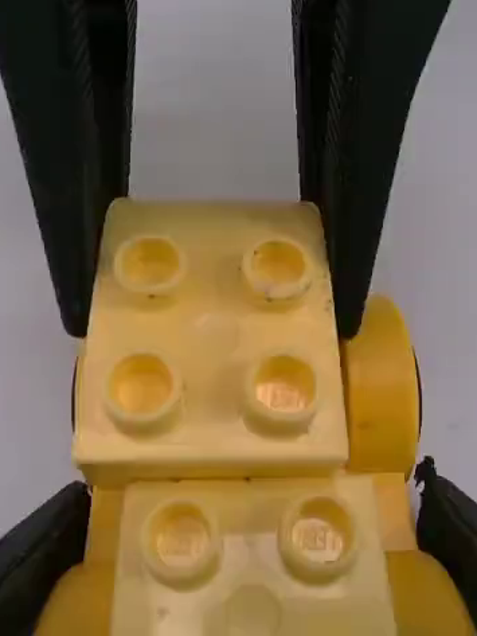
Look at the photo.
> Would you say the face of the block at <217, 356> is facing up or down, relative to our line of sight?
up
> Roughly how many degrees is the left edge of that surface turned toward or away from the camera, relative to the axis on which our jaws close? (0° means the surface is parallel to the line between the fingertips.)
3 degrees toward
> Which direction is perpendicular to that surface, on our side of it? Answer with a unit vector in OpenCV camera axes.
(0.01, -0.46, -0.89)
